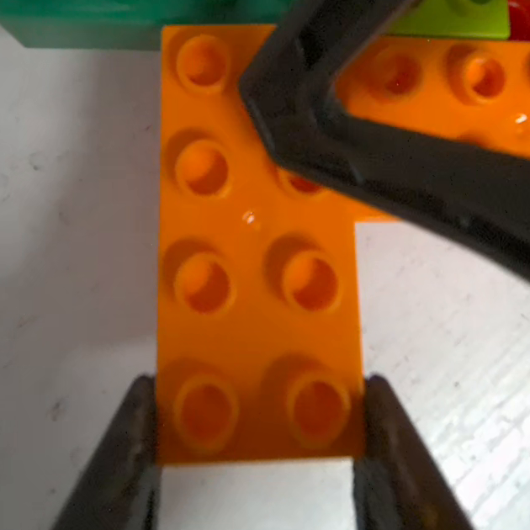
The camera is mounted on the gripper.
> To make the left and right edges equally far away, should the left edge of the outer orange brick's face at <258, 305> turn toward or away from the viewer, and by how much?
Turn it away from the viewer by 2°.
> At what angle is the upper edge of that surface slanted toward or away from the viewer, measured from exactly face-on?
Toward by 7°.
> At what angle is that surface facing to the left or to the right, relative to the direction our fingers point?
Right by 3°.
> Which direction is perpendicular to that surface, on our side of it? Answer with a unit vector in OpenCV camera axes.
x=0.05, y=0.07, z=-1.00
